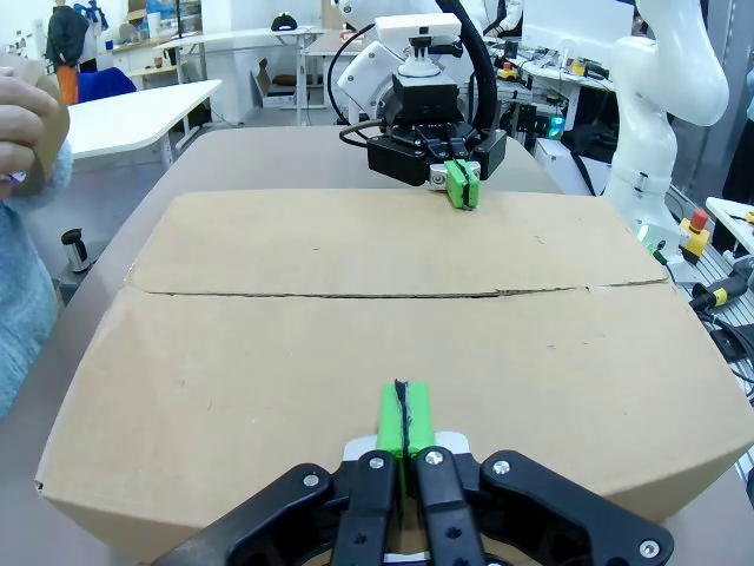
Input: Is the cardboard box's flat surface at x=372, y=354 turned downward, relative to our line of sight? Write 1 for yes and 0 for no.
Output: 0
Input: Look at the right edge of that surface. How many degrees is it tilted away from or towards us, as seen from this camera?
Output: 2 degrees away from us
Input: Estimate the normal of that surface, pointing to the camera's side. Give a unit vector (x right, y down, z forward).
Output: [0.03, -0.80, -0.59]
